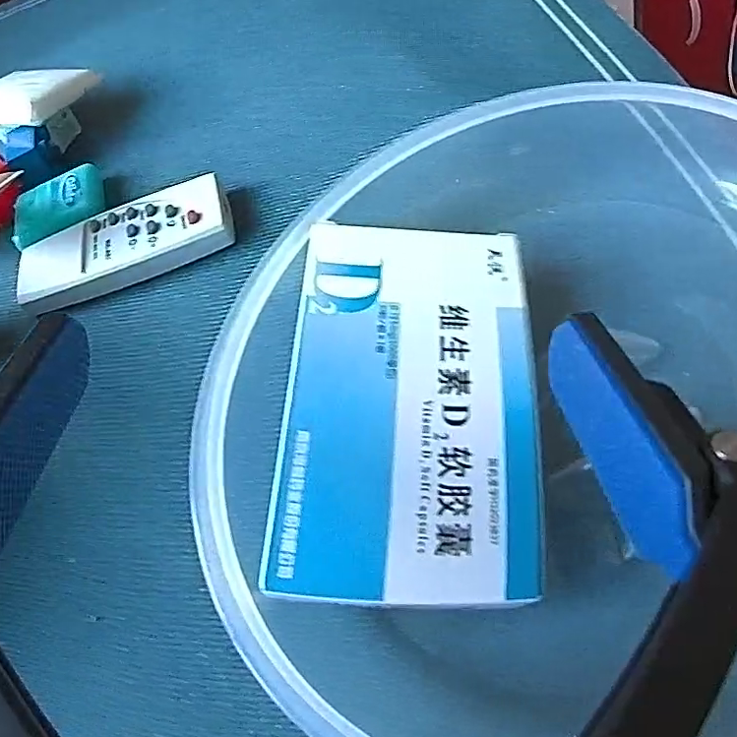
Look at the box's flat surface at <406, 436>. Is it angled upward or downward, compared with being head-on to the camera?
Upward
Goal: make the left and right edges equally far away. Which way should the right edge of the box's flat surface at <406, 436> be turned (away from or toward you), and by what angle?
Turn it 6° toward me
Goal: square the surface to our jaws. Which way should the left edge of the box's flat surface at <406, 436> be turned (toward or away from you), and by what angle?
Turn it 2° toward me
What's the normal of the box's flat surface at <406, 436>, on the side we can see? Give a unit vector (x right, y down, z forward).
[0.04, -0.45, -0.89]
